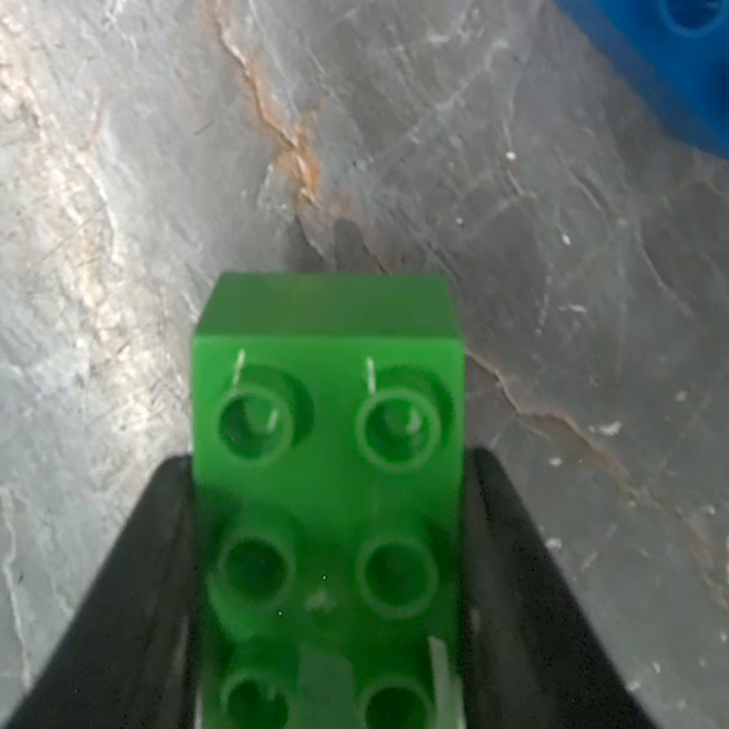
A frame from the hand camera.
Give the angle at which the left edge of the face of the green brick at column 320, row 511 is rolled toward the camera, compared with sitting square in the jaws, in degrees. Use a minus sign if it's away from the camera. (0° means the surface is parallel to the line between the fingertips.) -2
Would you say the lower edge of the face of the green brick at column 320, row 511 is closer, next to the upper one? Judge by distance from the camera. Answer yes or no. No.
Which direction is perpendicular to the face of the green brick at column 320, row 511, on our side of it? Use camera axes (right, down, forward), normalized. (0.01, 0.36, -0.93)
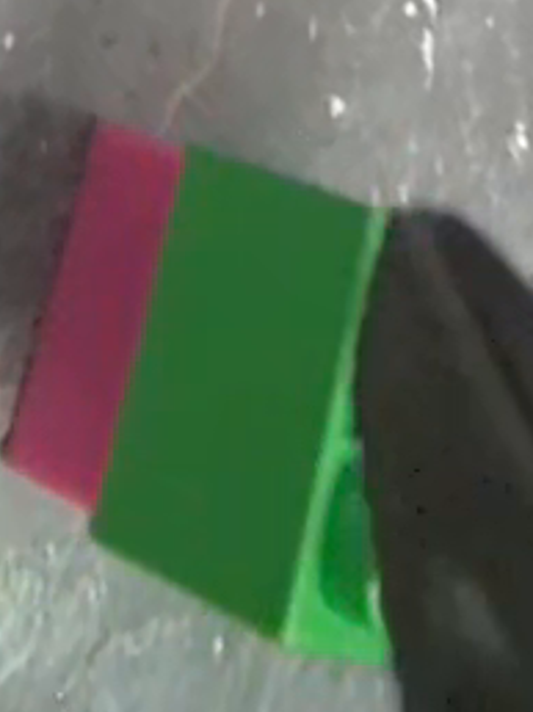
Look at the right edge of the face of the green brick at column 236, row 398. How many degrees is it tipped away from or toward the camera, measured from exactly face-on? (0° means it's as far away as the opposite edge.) 26° toward.
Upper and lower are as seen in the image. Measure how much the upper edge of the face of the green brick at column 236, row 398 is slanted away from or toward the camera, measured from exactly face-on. 1° away.
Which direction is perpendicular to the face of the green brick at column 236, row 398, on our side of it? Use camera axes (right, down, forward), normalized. (-0.43, -0.03, -0.90)
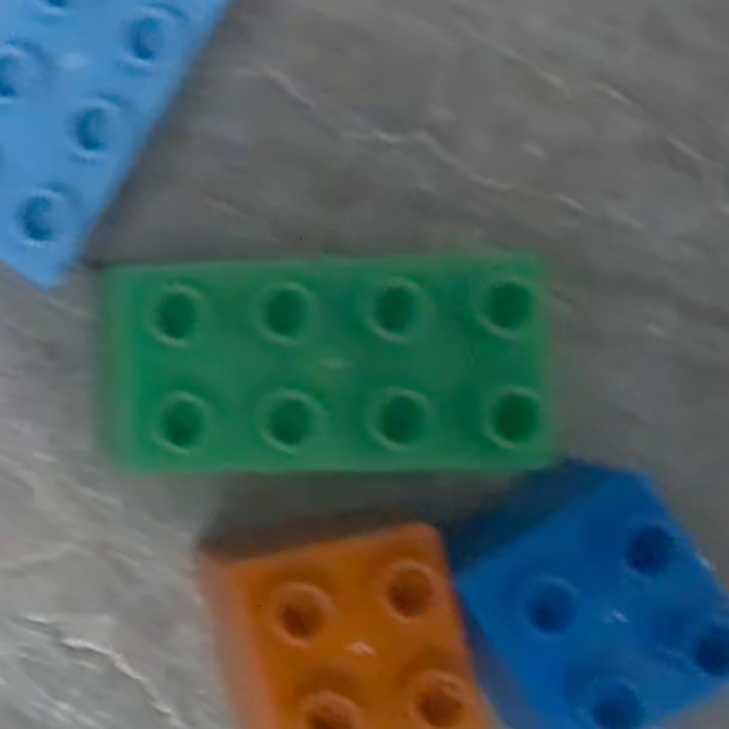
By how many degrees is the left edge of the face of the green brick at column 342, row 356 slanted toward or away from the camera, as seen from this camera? 20° toward.
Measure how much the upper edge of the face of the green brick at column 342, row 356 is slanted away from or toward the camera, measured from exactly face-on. 1° toward.
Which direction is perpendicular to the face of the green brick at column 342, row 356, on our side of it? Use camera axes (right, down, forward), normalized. (0.36, 0.02, -0.93)
